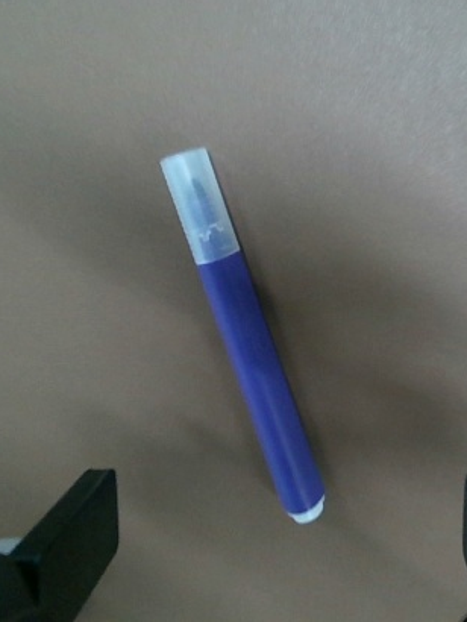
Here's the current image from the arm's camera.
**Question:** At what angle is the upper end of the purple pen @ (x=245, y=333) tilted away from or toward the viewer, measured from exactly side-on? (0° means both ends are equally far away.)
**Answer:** 13° toward the viewer.

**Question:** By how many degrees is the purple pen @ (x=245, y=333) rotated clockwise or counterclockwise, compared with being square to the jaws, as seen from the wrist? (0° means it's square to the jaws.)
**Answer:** 17° counterclockwise.

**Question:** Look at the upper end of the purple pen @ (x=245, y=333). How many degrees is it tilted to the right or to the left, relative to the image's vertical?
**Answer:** 20° to the left.

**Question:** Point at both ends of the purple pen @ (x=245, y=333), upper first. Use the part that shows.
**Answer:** (x=179, y=153) and (x=313, y=520)

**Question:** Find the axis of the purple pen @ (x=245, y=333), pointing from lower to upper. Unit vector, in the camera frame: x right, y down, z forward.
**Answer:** x=-0.34, y=-0.93, z=-0.16

